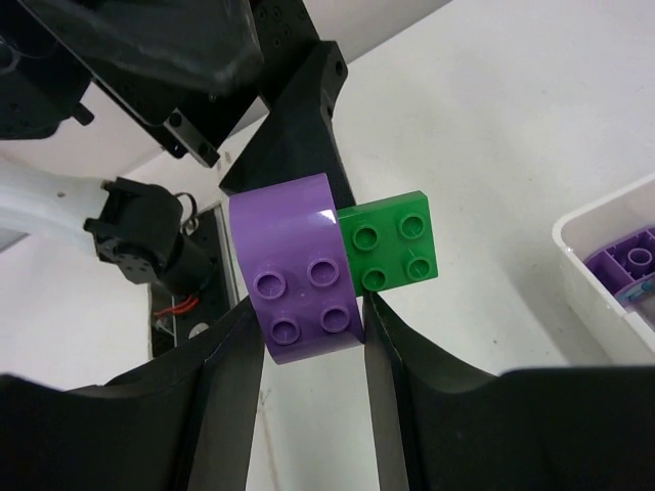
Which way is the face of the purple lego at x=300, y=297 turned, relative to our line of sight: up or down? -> Down
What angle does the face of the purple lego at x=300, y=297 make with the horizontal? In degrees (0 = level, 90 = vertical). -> 62°
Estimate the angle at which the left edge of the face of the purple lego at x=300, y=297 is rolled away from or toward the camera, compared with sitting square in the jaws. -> 5° toward the camera
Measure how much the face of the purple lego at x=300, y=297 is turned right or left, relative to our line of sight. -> 2° right
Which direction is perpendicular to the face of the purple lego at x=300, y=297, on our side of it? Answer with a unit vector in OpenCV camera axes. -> [0.08, 0.40, -0.91]
